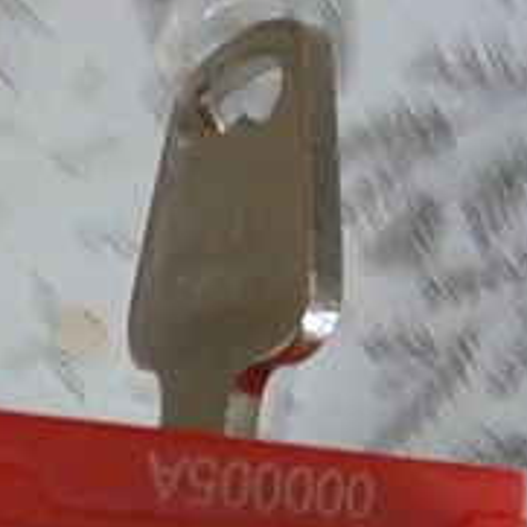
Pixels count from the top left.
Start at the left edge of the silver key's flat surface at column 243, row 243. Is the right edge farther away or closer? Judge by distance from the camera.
closer
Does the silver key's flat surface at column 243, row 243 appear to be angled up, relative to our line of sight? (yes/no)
yes
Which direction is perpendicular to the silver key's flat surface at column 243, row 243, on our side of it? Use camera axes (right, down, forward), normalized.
[-0.51, -0.46, -0.73]
